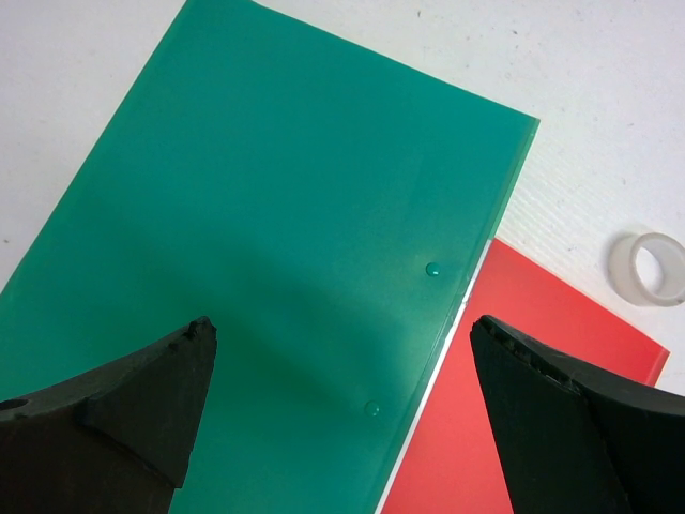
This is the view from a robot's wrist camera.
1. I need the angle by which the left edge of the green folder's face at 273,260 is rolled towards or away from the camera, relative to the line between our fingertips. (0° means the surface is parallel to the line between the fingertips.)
1° towards
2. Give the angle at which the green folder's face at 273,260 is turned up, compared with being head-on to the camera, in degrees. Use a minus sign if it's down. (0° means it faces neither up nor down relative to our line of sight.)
8
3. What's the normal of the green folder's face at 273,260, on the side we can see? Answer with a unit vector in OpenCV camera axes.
(0.01, -0.15, -0.99)
